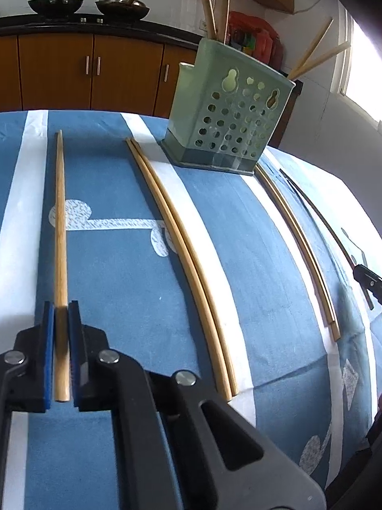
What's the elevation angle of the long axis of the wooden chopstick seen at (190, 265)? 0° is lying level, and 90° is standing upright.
0 deg
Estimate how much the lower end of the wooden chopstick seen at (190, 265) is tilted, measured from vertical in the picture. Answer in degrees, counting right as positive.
21
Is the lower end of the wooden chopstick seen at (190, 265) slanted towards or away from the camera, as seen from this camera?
Towards
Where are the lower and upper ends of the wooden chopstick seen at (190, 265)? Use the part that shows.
(227, 401) and (129, 138)
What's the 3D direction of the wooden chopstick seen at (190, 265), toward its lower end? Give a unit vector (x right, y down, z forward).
[0.35, 0.80, -0.48]
